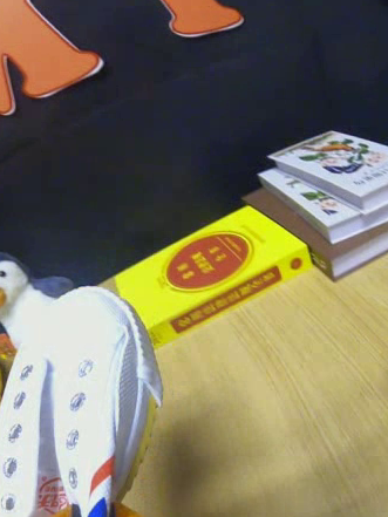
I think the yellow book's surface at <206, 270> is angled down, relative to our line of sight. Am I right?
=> nope
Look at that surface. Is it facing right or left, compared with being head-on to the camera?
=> left
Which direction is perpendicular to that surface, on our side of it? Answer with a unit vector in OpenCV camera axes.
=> (-0.40, -0.76, -0.52)
